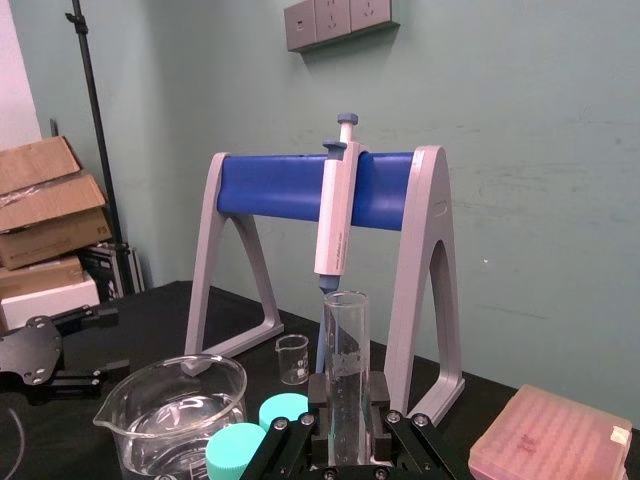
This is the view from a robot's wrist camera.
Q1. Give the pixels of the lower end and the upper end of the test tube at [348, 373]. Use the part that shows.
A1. [352, 465] and [345, 292]

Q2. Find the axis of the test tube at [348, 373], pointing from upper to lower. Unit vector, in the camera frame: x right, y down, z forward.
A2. x=0.04, y=1.00, z=0.06

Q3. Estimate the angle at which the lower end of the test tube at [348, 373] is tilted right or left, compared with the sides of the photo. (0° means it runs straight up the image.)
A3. 2 degrees right.

